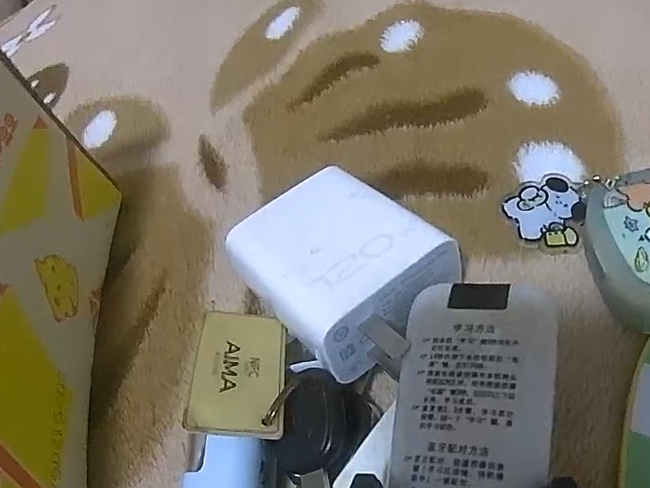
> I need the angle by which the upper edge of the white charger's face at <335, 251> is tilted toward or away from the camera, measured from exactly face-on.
away by 45 deg
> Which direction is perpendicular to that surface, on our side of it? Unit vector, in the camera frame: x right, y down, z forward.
x=-0.29, y=-0.69, z=-0.66
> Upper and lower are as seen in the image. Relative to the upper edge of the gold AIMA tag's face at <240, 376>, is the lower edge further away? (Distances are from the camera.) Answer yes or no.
no
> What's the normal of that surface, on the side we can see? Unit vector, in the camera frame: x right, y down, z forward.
x=0.11, y=-0.78, z=-0.62
